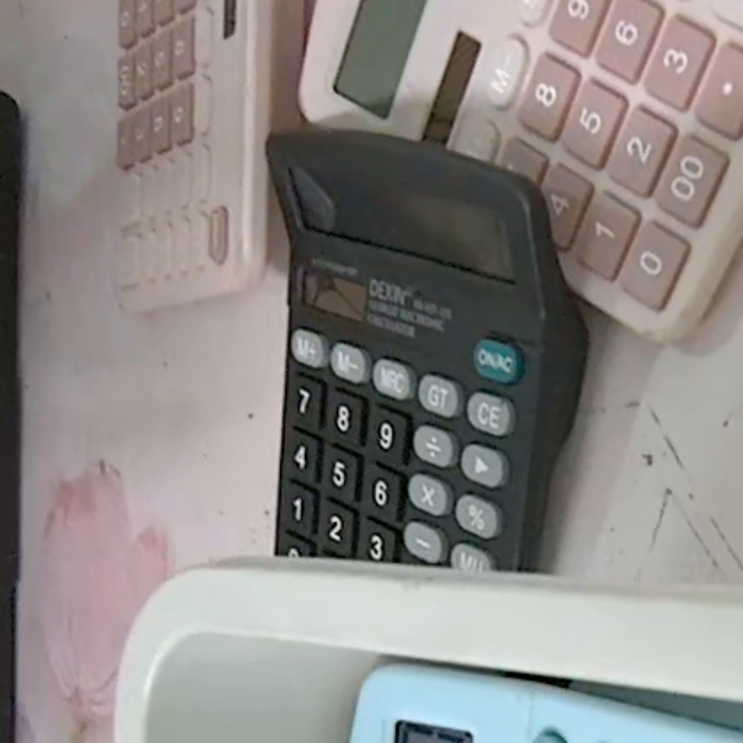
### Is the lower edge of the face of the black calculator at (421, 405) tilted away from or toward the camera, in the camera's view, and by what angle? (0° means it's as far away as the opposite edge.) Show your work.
Normal (right, down, forward): x=-0.78, y=0.02, z=-0.62
Result: 3 degrees away from the camera

